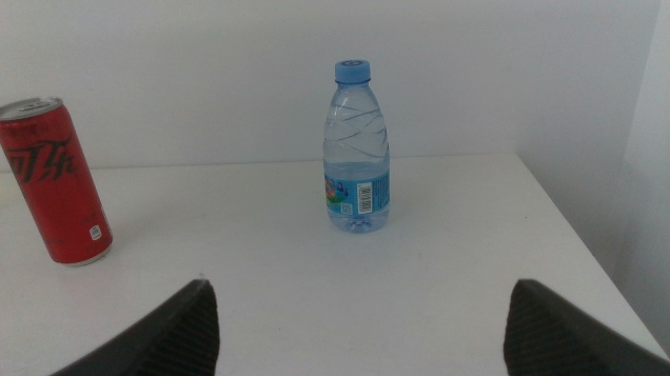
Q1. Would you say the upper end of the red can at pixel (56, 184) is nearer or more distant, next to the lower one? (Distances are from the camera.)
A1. nearer

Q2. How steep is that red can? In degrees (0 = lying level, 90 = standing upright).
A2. 87 degrees

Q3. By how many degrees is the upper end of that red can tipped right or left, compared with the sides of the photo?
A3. left by 23 degrees

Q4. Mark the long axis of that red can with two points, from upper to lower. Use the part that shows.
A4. (21, 101) and (89, 262)

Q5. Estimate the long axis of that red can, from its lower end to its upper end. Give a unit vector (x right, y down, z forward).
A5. x=-0.10, y=-0.87, z=-0.48

